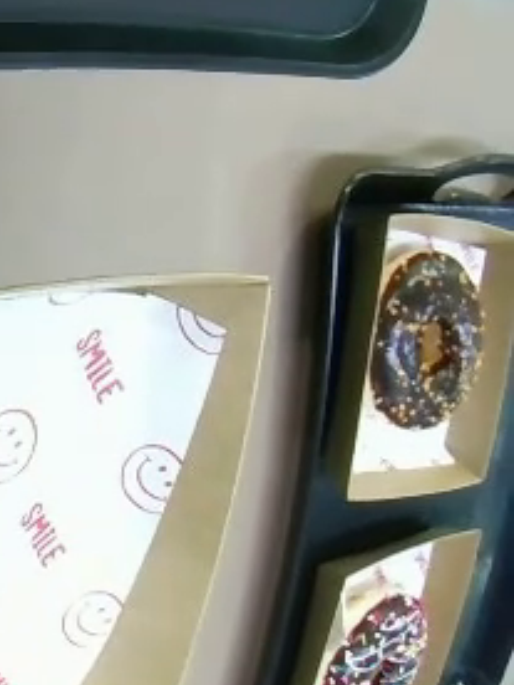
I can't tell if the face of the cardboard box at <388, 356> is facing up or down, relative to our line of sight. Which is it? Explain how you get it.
Normal (right, down, forward): x=0.66, y=0.26, z=-0.71
Result: Down
